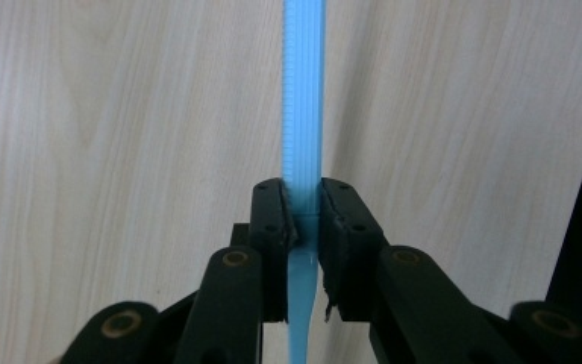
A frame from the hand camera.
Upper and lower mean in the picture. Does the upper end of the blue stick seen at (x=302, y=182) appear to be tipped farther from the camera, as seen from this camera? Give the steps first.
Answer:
Ends: upper (x=302, y=0); lower (x=302, y=363)
Axis, lower to upper (right, down, forward): [-0.01, -0.98, -0.19]
Result: No.
